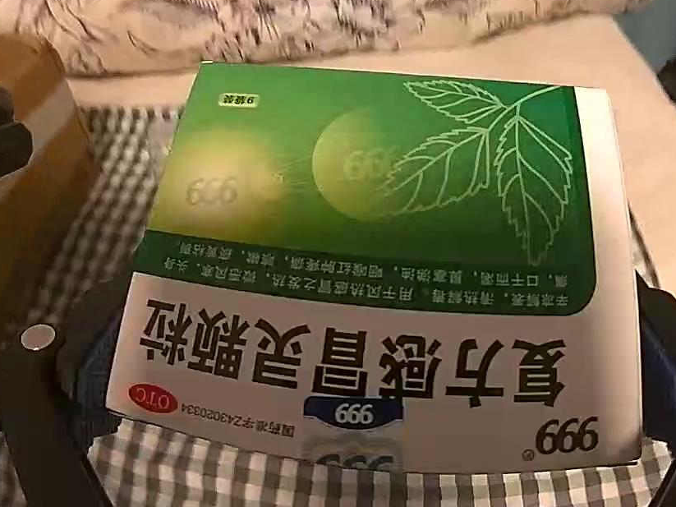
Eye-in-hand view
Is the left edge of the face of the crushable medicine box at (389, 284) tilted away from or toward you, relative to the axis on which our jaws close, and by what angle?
away by 1 degree
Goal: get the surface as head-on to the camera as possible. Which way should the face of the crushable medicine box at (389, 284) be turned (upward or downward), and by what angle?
turn it down by 14 degrees
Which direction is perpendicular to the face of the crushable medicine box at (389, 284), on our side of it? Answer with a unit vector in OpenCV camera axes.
(-0.09, -0.30, -0.95)
